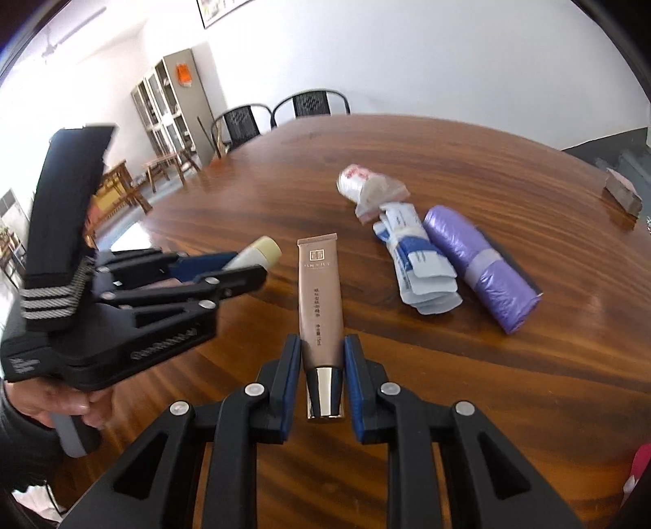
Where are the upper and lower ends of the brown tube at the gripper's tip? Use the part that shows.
x=316, y=234 and x=326, y=419

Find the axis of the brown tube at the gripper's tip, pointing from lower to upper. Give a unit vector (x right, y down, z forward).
(-0.06, -0.73, 0.68)

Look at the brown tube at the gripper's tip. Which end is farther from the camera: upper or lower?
Upper

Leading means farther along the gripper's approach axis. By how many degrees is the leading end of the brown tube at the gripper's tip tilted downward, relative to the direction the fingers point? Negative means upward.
-36

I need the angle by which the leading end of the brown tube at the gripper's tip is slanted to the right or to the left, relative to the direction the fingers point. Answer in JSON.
{"direction": "left", "degrees": 3}

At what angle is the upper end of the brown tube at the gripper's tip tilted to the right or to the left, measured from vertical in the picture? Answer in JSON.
{"direction": "left", "degrees": 3}

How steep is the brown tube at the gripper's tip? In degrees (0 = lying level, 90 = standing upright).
3 degrees

